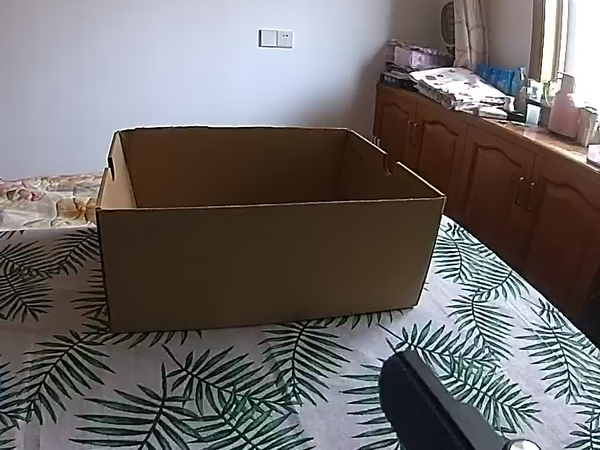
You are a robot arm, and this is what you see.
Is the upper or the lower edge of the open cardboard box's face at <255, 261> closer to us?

Upper.

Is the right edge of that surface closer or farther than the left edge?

Farther.

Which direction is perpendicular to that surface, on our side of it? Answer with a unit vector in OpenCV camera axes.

x=0.30, y=0.48, z=-0.82

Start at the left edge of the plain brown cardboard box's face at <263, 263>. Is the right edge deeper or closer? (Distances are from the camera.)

Deeper.

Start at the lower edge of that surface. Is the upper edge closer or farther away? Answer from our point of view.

Closer.

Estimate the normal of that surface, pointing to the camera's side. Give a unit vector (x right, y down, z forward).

x=0.30, y=0.48, z=-0.82

